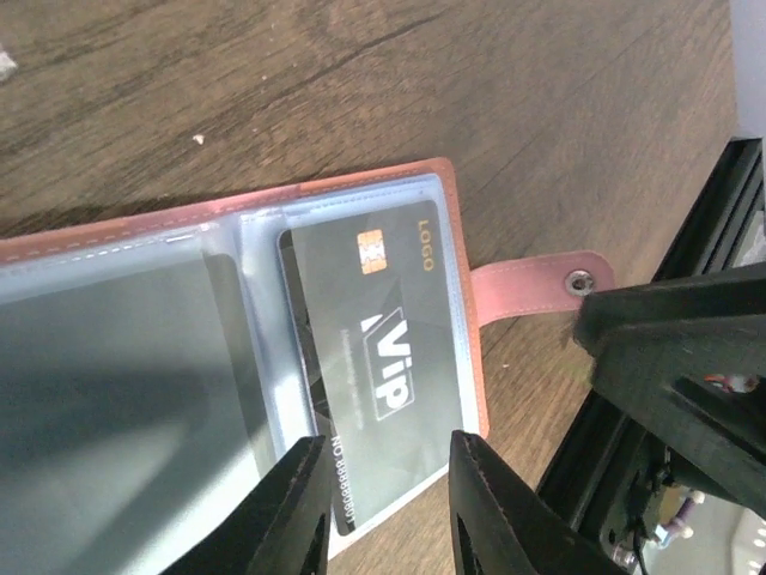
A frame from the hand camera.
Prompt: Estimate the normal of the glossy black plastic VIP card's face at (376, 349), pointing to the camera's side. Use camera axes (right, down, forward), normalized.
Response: (0.66, 0.06, -0.74)

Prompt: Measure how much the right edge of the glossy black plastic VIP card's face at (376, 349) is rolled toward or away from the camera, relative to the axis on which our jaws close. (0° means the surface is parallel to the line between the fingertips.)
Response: 43° away.

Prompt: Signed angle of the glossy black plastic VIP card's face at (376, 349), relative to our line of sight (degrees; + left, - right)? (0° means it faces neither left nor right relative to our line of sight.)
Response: -42

